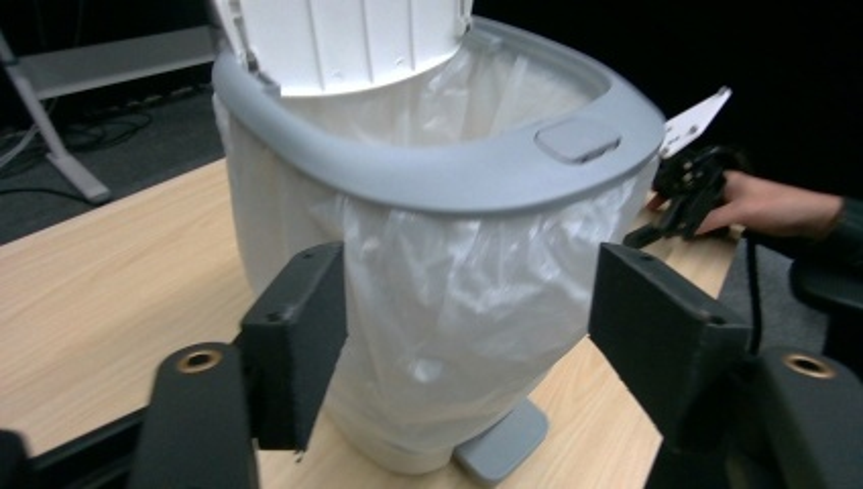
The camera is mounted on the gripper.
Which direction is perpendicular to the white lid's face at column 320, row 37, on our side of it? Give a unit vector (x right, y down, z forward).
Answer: x=0.63, y=0.43, z=-0.65
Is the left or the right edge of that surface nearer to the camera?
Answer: Left
